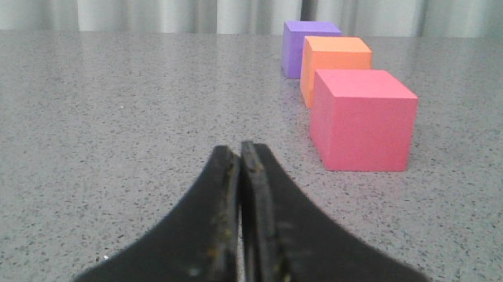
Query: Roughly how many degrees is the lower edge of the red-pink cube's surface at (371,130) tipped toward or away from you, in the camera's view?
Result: Away from me by 28 deg
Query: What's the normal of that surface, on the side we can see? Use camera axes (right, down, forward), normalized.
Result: (0.06, 0.48, -0.87)
